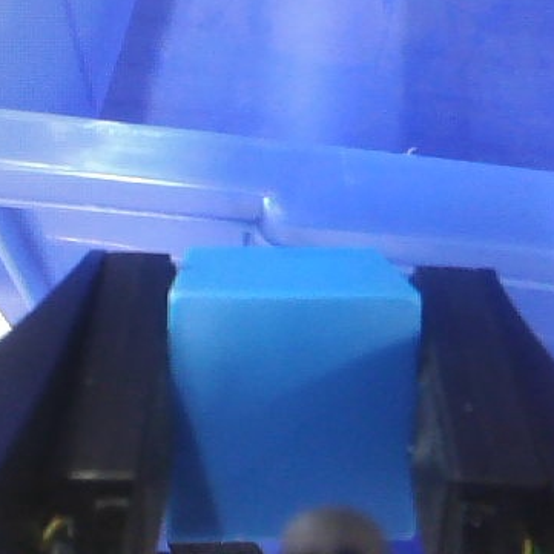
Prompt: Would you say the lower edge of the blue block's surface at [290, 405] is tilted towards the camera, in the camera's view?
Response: no

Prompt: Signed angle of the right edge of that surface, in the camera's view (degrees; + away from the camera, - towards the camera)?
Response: 4

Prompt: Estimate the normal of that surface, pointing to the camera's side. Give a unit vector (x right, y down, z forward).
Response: (0.04, 0.36, -0.93)

